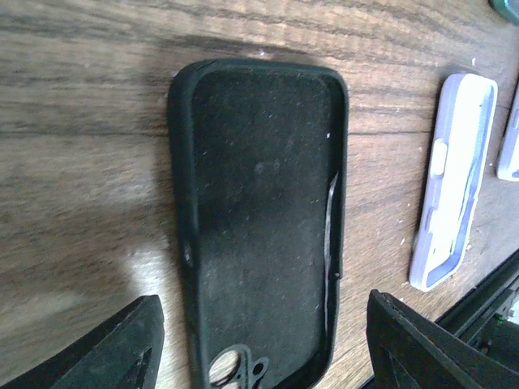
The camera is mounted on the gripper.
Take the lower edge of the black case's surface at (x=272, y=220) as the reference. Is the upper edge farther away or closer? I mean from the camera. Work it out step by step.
Normal (right, down, forward): x=0.61, y=0.22, z=-0.76
Result: closer
